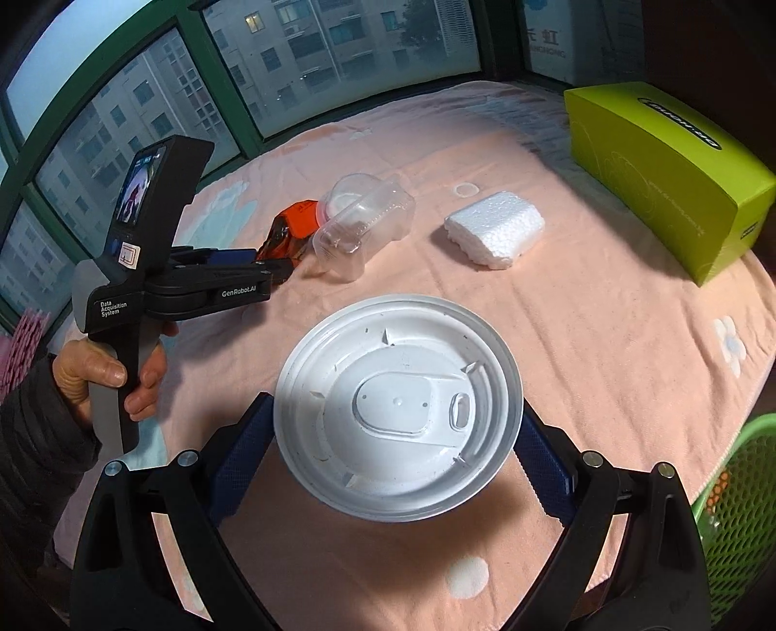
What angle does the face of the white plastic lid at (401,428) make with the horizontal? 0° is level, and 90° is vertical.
7 deg
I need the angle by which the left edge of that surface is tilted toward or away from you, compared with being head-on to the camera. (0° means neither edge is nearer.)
6 deg away from me
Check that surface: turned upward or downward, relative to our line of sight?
upward
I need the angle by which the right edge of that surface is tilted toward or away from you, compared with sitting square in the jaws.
8 deg toward me
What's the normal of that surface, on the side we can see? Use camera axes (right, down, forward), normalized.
[-0.14, -0.56, -0.82]
